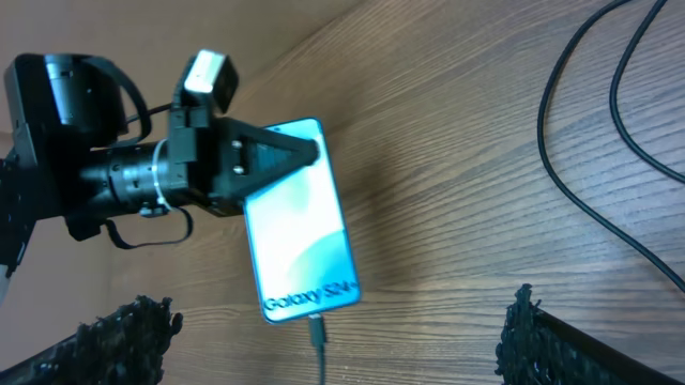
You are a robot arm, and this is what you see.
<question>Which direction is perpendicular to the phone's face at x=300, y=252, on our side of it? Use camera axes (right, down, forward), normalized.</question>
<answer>(-0.02, -0.25, -0.97)</answer>
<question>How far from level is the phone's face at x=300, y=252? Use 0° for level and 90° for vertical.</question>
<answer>37°</answer>
